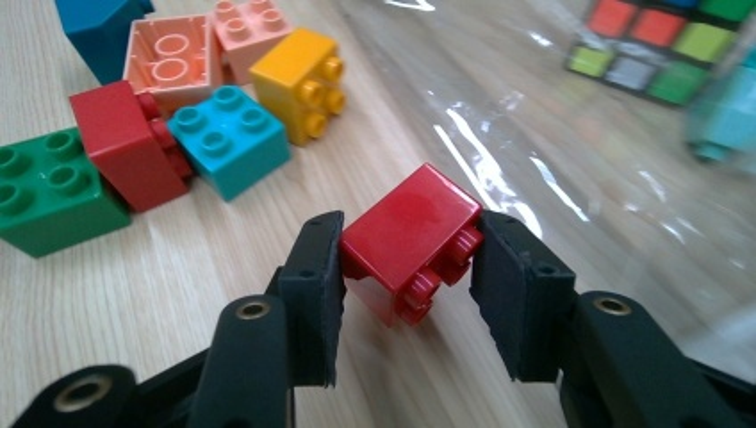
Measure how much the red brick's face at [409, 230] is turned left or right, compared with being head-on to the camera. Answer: 0 deg
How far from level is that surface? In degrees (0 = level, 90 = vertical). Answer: 7 deg
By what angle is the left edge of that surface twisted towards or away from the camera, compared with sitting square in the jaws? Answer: away from the camera by 5 deg
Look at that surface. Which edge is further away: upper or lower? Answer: the upper edge
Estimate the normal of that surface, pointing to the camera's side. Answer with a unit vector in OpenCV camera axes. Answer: [-0.07, -0.56, -0.82]
